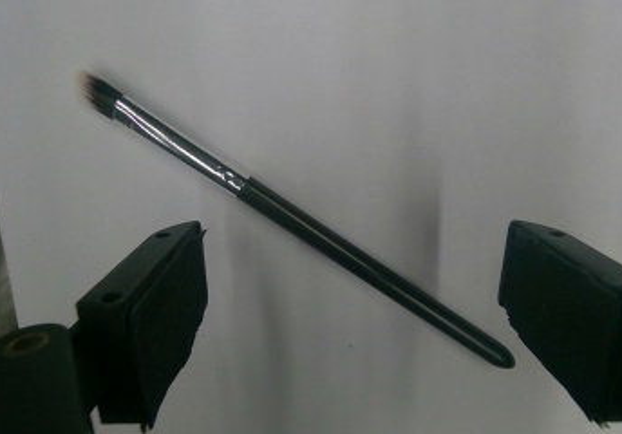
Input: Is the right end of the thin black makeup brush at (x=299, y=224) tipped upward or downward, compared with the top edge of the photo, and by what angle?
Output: 33 deg down
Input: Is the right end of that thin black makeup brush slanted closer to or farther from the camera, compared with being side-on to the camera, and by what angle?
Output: 7 deg farther
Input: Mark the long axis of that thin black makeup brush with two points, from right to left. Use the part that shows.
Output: (x=513, y=364) and (x=79, y=79)
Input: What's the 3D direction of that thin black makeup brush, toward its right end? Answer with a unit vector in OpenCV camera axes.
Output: [0.83, 0.55, 0.10]
